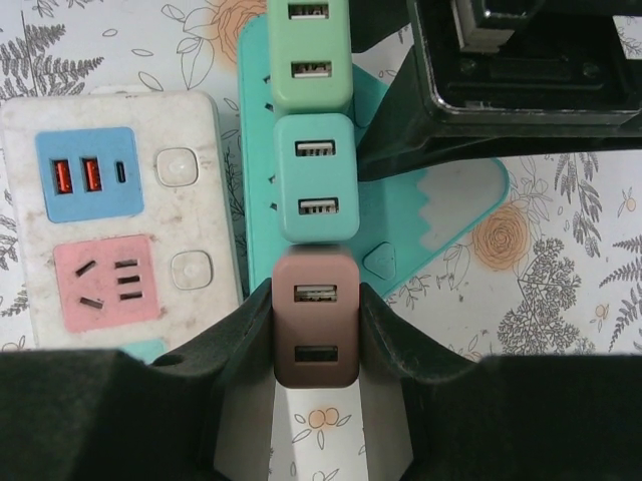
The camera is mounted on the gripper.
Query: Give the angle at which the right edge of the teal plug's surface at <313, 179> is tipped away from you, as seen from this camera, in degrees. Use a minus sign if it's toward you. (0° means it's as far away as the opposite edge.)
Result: 2
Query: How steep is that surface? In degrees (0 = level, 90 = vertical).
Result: 12°
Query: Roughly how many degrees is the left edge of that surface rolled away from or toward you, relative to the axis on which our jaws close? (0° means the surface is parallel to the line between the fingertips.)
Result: Toward by 3°
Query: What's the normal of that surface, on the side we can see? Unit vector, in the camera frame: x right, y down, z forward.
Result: (0.05, 0.00, -1.00)
